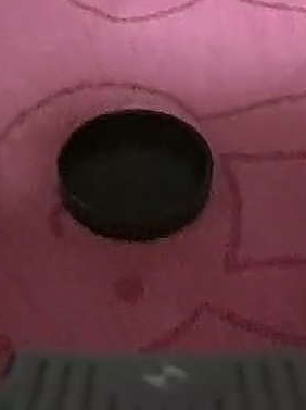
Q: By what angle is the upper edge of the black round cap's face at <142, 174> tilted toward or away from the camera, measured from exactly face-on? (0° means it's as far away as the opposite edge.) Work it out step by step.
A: Normal (right, down, forward): (-0.08, -0.62, -0.78)
Result: Away by 41 degrees.
